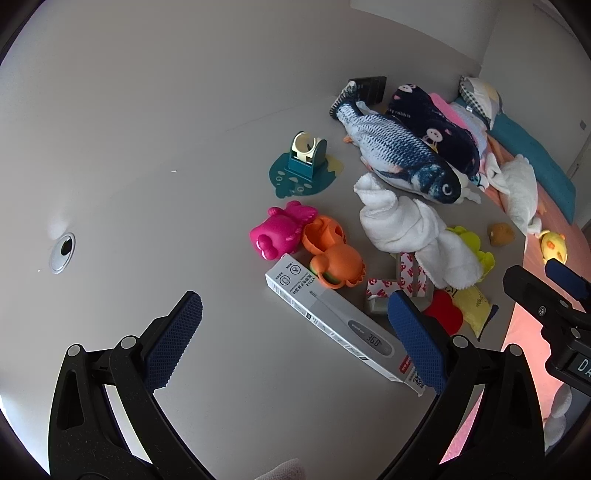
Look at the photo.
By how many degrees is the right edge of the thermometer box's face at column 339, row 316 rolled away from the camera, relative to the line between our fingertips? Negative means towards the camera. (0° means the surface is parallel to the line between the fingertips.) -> 1
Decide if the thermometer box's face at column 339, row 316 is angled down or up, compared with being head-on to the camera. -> Up.
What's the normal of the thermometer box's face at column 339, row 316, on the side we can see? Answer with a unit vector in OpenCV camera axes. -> x=0.03, y=-0.50, z=-0.87
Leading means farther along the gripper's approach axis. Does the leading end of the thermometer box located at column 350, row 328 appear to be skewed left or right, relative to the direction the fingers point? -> Left.
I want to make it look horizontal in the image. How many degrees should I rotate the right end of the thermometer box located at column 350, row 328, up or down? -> Turn it 40 deg up.
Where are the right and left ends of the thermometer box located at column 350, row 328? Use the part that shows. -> column 426, row 388 and column 275, row 263
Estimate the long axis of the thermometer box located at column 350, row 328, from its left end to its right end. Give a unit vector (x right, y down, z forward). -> x=0.73, y=0.61, z=-0.32
